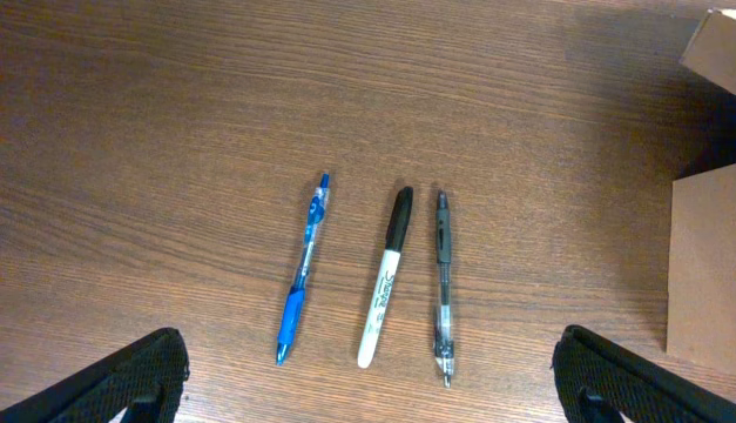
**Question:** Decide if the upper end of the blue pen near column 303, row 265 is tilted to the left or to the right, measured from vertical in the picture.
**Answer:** right

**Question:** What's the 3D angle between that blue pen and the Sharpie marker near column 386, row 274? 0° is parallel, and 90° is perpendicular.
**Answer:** 2°

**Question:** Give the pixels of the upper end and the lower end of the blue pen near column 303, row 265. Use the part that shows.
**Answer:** column 326, row 174 and column 278, row 365

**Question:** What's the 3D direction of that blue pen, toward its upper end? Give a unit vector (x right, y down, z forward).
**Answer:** [0.22, -0.96, 0.14]

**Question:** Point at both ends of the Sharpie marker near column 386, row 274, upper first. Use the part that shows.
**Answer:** column 408, row 187 and column 363, row 367

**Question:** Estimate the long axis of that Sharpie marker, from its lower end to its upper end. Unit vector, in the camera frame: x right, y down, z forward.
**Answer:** [0.25, -0.96, 0.13]

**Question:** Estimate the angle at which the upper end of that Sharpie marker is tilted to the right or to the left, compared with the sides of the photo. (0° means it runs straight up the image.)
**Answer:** right by 14°

